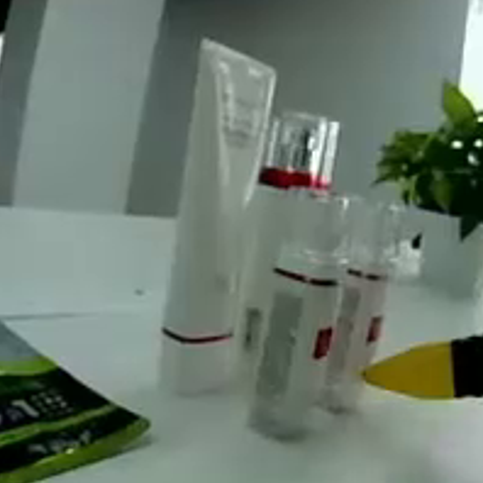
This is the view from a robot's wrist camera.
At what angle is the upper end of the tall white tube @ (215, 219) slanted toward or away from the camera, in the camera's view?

Toward by 5 degrees.

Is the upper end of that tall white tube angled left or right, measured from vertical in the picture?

Right.

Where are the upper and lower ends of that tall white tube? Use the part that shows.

(242, 46) and (188, 393)

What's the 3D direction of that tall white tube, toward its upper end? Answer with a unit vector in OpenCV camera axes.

[0.16, -0.98, -0.11]

